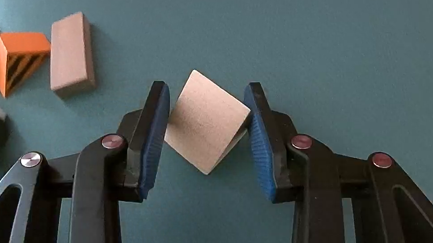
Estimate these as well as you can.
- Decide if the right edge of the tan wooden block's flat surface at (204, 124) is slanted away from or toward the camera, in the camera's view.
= toward
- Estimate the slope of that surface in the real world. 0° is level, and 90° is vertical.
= 37°
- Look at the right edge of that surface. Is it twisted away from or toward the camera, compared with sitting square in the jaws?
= toward
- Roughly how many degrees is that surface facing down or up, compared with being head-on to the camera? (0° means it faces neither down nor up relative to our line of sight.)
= down by 9°
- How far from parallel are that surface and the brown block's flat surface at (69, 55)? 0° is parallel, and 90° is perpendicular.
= 37°
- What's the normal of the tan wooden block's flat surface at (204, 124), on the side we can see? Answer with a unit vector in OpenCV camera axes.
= x=-0.51, y=0.13, z=-0.85
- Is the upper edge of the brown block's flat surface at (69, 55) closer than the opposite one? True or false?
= false
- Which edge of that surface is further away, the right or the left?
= left
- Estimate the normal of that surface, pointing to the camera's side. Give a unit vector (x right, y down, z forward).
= x=-0.08, y=-0.32, z=-0.94
